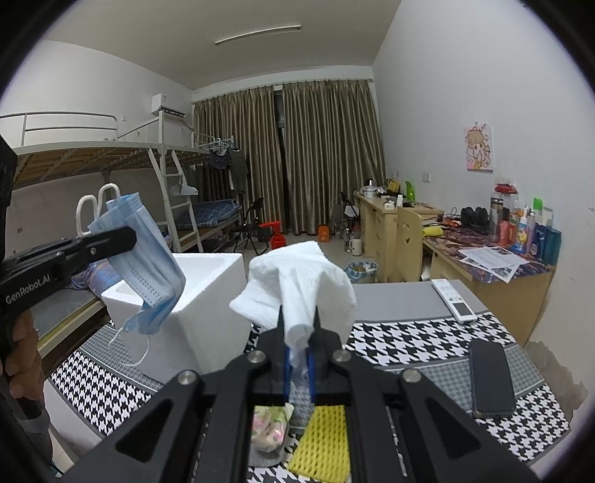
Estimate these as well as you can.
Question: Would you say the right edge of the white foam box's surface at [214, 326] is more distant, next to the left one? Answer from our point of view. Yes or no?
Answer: yes

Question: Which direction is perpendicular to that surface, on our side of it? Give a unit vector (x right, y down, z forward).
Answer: x=0.98, y=0.01, z=-0.18

